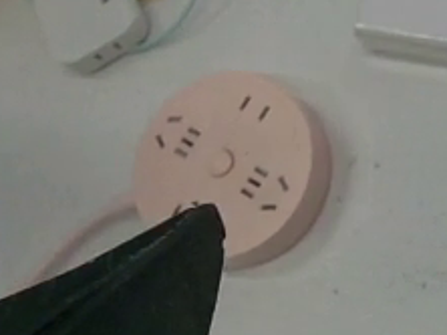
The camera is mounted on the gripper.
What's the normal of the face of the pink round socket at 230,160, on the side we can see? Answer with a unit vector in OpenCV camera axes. [-0.43, -0.23, -0.87]
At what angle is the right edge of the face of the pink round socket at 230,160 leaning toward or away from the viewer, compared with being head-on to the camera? 26 degrees toward the viewer.
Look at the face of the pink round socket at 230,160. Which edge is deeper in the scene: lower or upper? The upper edge.
